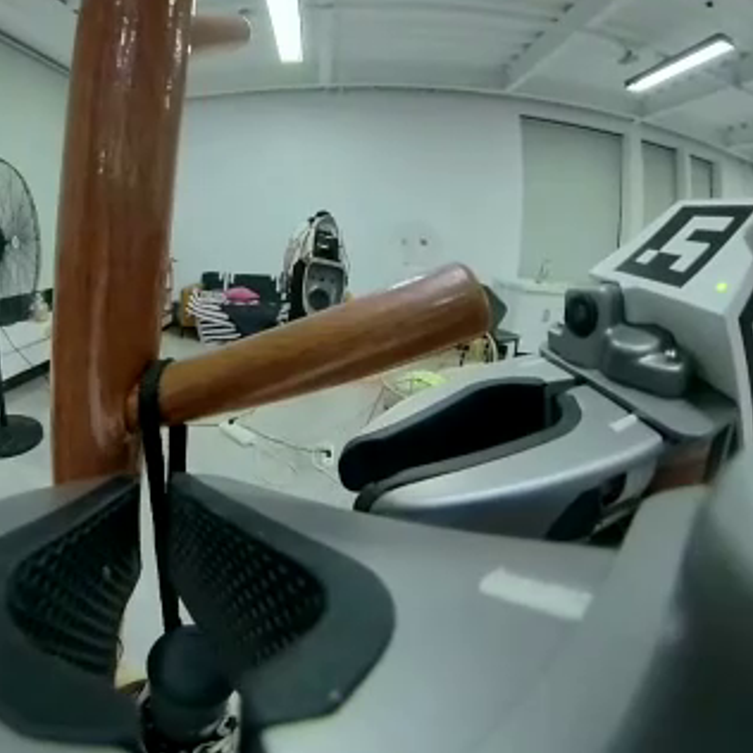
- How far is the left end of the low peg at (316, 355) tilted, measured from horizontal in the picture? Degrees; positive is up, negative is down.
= -17
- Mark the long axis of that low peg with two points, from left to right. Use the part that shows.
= (155, 400) and (490, 295)
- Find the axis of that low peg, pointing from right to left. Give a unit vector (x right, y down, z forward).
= (-0.96, 0.29, -0.02)
